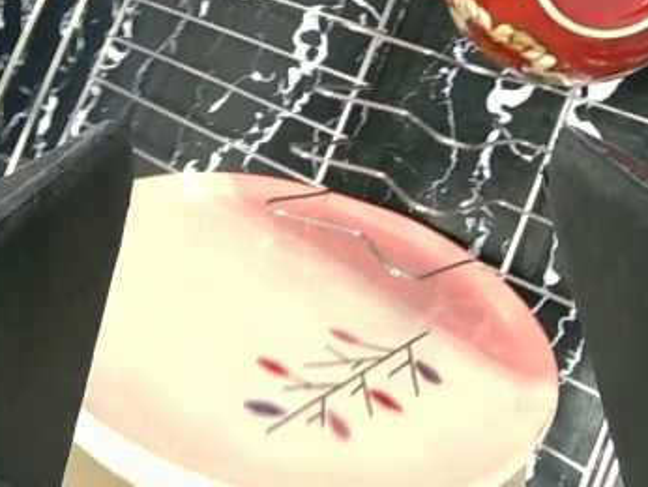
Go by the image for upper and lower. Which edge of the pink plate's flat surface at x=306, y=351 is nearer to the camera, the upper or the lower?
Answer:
lower
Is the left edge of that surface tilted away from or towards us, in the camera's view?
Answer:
towards
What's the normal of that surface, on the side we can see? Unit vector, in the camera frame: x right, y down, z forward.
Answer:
[0.20, -0.85, -0.48]
